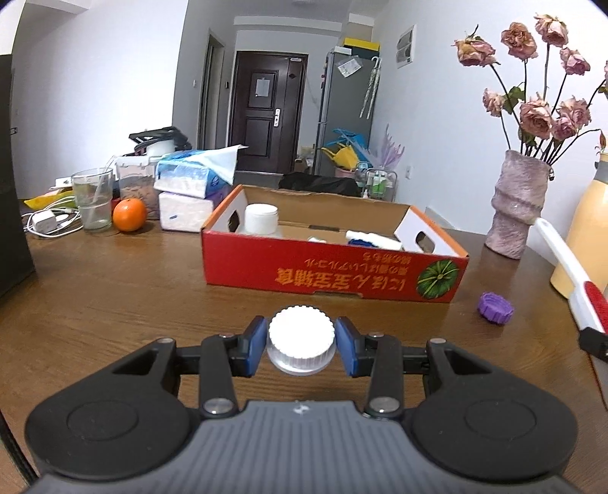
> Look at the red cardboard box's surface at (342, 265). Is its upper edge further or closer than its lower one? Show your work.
Normal (right, down, forward): (0.01, 0.46, -0.89)
Result: closer
